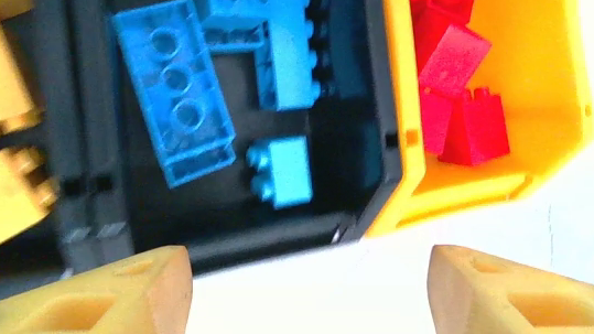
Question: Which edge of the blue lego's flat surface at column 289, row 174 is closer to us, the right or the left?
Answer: the left edge

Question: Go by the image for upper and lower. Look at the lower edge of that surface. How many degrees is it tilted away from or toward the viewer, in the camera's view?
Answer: 6° away from the viewer

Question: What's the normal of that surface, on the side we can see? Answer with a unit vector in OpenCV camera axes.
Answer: [0.29, 0.09, -0.95]

